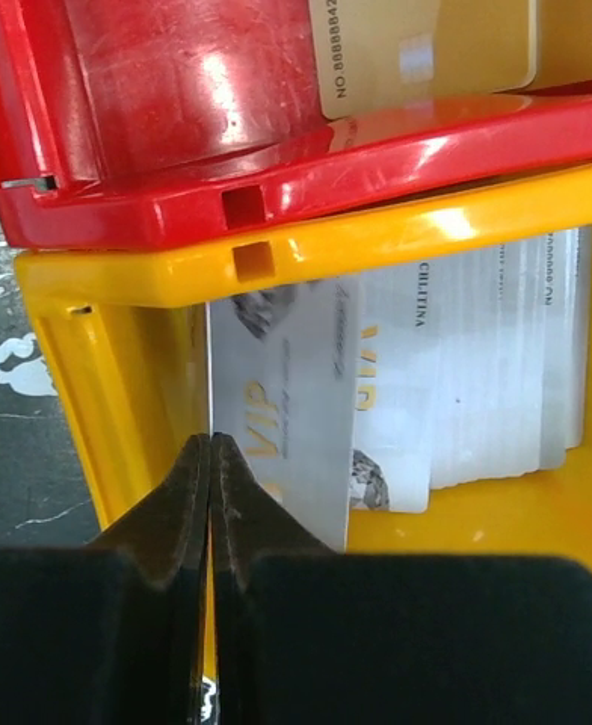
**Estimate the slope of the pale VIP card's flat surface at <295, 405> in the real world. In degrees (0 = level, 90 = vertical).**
17 degrees

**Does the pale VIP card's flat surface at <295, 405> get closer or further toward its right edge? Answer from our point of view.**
closer

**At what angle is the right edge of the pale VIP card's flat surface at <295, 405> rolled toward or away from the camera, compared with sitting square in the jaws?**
15 degrees toward

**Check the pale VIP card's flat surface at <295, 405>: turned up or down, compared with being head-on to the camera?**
down

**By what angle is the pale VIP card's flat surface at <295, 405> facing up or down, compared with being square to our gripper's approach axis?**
29 degrees up

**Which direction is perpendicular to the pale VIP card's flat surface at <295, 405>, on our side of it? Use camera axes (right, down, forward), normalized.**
x=-0.13, y=0.32, z=-0.94

